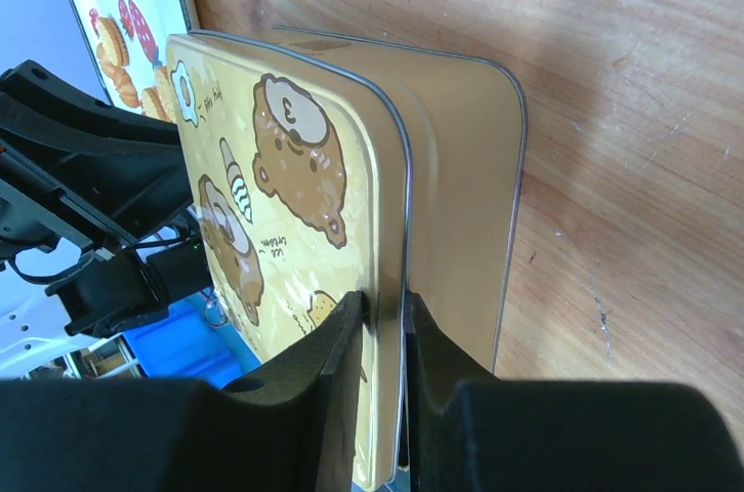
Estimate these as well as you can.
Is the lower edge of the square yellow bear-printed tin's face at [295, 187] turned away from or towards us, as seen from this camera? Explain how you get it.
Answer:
Normal (right, down, forward): [-0.77, 0.32, -0.55]
Result: away
